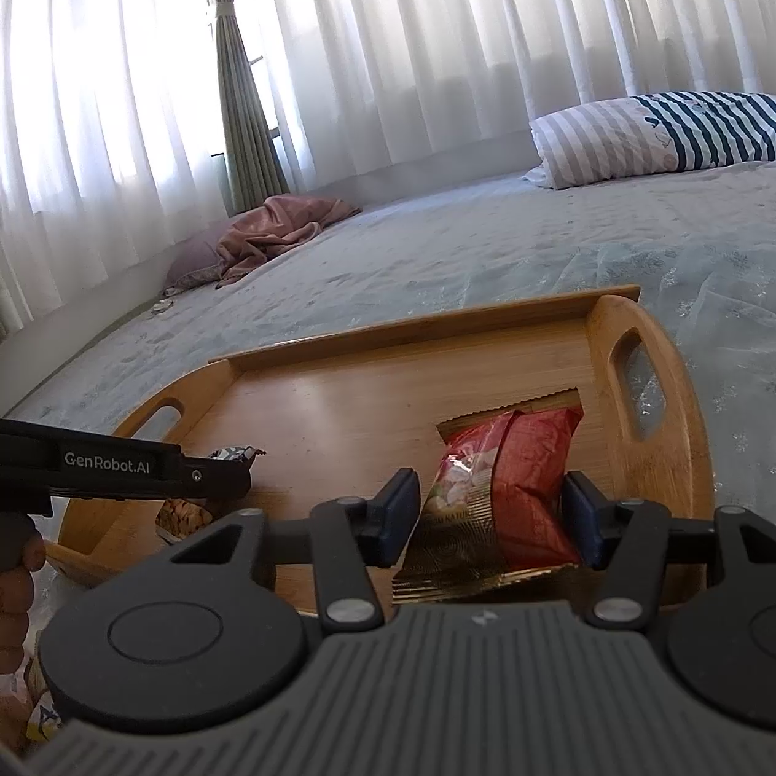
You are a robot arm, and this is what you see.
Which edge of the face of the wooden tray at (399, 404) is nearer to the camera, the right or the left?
Right
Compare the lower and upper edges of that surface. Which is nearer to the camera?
Lower
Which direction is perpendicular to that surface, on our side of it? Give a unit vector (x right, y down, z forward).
x=-0.32, y=-0.83, z=-0.46
